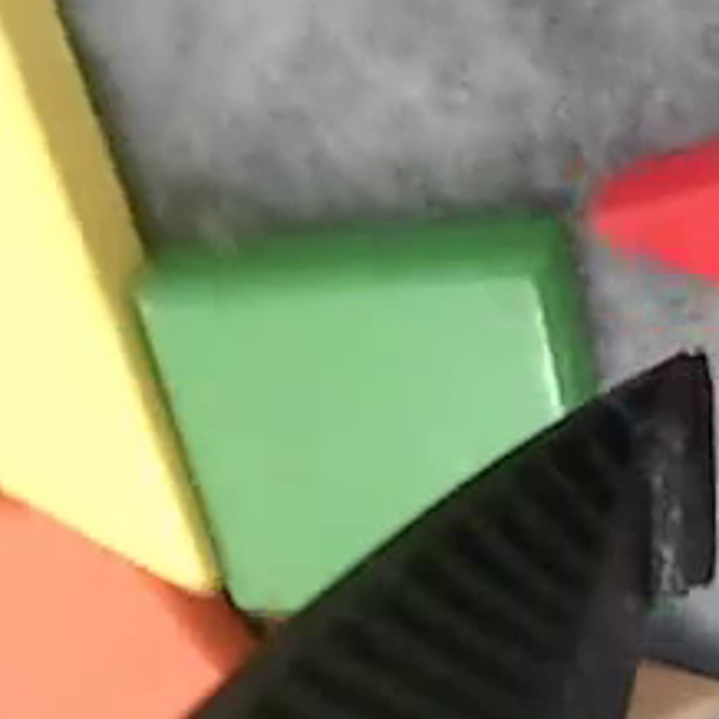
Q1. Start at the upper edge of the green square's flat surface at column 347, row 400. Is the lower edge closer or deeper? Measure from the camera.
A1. deeper

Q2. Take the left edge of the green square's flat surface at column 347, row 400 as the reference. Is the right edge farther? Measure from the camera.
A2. no

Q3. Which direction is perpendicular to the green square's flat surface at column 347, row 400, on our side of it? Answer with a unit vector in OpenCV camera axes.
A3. [-0.28, 0.56, -0.78]

